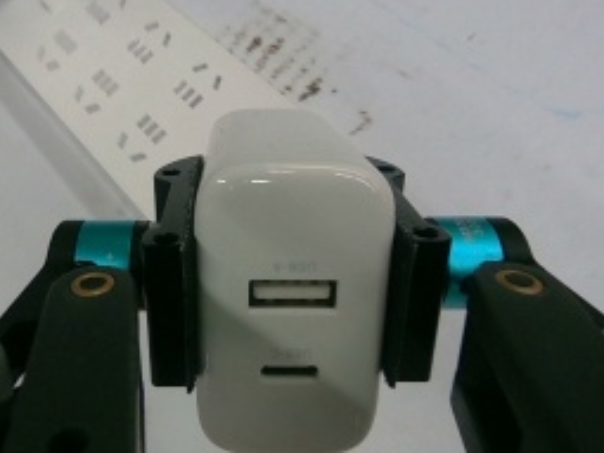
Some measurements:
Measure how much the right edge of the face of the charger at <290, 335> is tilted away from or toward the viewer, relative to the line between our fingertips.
Toward the viewer by 2°
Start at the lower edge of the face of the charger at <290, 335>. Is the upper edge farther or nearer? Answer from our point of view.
Nearer
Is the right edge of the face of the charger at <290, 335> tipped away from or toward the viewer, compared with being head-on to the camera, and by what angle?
Away from the viewer by 7°
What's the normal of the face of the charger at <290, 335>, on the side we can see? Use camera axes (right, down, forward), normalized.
x=0.13, y=0.37, z=-0.92
